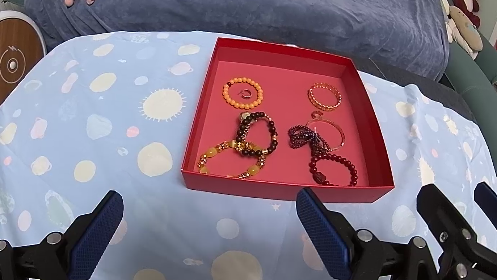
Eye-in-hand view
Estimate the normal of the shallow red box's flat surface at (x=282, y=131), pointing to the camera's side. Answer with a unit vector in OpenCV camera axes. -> (0.12, -0.55, -0.82)
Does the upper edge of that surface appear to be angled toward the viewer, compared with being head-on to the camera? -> no
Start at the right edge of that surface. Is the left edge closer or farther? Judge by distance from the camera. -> closer
